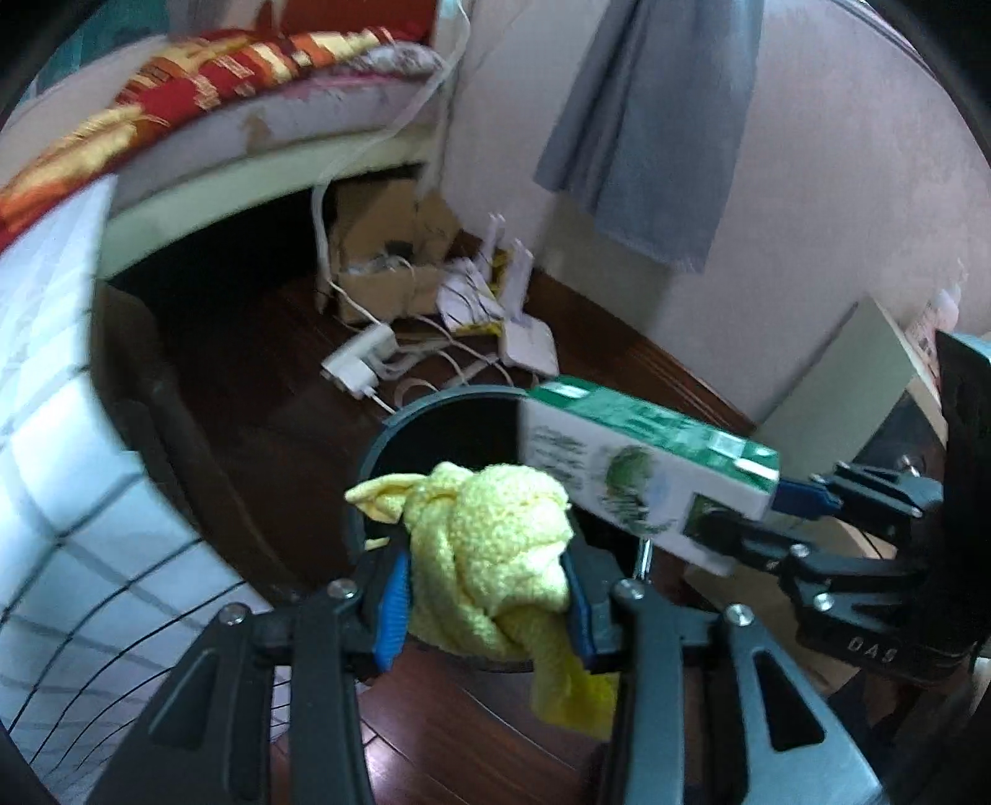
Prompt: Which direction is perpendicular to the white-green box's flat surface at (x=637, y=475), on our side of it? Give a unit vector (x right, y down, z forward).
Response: [-0.68, 0.24, -0.69]

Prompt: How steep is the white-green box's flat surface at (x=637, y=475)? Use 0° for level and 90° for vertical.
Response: 75 deg

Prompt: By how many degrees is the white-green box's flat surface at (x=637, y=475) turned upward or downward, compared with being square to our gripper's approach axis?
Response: 8 deg down

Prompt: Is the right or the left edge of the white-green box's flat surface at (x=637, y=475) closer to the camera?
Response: right

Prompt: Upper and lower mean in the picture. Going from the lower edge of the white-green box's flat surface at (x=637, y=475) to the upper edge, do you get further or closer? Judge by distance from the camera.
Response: closer

